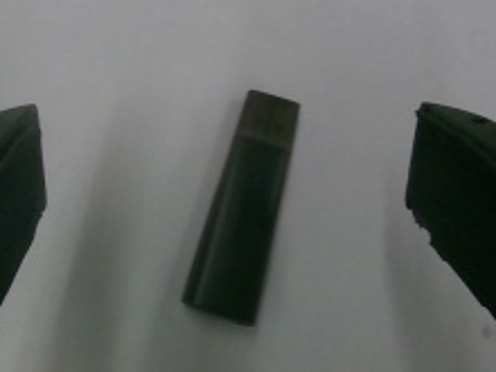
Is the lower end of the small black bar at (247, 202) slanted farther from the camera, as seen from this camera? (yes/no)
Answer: No
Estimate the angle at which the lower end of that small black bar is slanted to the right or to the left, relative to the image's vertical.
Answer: 15° to the left
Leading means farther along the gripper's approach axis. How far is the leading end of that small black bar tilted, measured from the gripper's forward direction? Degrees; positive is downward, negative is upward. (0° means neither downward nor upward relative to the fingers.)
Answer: -46
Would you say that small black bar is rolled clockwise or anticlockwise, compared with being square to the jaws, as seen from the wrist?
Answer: Clockwise
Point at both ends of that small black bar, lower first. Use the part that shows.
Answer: (216, 315) and (276, 96)
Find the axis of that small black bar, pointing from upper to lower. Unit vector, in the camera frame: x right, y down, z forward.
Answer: (-0.26, 0.91, -0.31)
